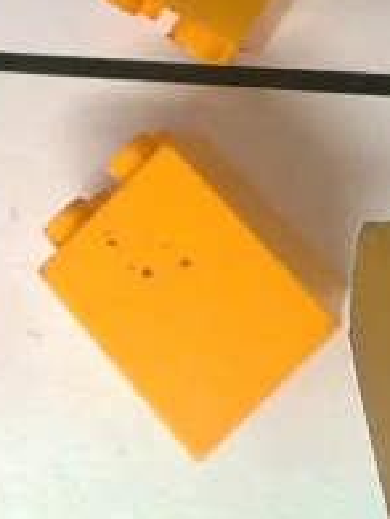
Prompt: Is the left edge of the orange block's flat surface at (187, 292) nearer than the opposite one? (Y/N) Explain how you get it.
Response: Normal (right, down, forward): x=-0.18, y=0.16, z=-0.97
Result: N

